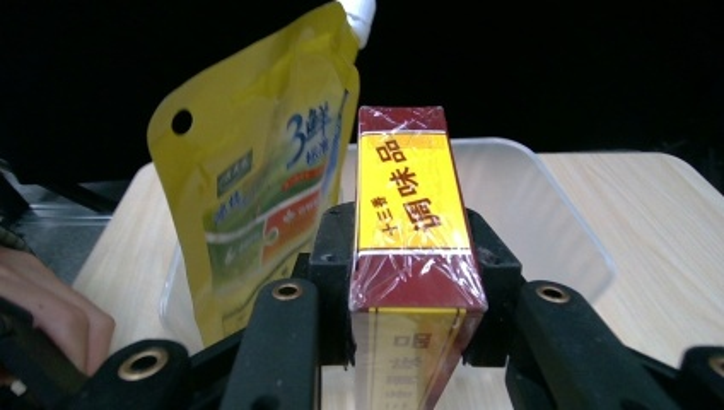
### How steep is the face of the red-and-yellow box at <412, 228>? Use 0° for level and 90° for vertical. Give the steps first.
Normal (right, down, forward): (0.02, -0.64, -0.77)
Up: (0.02, -0.73, -0.68)
Result: 7 degrees

